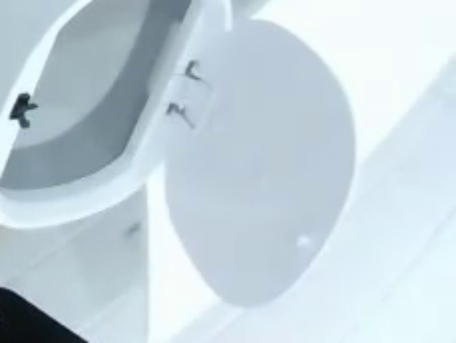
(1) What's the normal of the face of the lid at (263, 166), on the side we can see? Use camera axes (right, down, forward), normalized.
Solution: (-0.73, -0.05, -0.69)
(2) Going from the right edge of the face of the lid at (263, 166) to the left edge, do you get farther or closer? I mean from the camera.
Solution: farther
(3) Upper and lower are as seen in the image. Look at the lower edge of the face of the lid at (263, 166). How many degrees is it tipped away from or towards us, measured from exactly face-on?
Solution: 4 degrees towards us
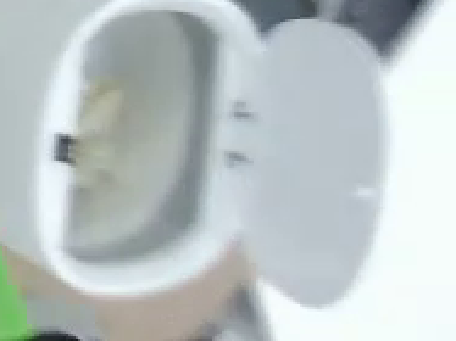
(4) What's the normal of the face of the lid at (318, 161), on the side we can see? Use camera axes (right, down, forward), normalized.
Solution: (-0.87, -0.02, -0.49)
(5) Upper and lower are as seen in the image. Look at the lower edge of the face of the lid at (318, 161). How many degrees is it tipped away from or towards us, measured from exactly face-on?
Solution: 1 degree towards us
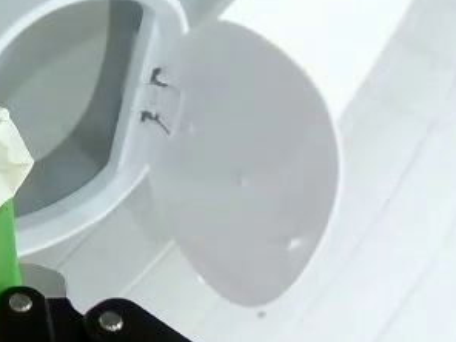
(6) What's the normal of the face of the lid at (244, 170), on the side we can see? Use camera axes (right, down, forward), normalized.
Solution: (-0.75, 0.12, -0.65)
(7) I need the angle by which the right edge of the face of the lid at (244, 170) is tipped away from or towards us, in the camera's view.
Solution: 47 degrees towards us
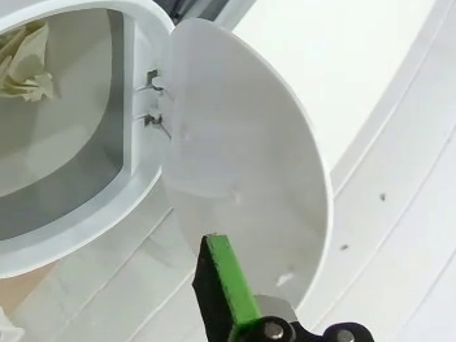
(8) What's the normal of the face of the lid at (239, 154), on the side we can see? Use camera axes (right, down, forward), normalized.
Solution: (-0.84, 0.26, -0.47)
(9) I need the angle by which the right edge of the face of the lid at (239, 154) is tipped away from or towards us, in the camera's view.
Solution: 59 degrees towards us
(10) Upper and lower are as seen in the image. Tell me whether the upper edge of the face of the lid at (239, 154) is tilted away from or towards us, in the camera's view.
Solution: towards us
